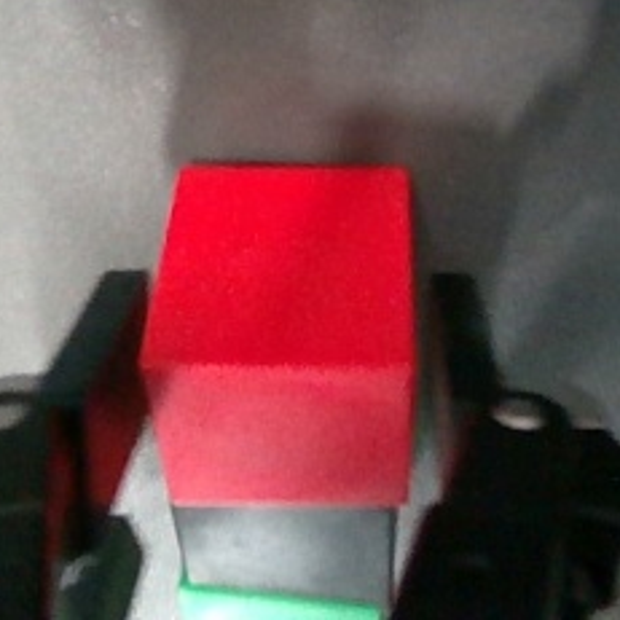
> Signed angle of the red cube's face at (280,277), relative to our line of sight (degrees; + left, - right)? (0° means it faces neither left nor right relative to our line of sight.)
4
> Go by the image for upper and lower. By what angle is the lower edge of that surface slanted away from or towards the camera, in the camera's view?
towards the camera by 35 degrees
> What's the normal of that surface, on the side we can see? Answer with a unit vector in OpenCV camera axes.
x=-0.04, y=-0.55, z=-0.83
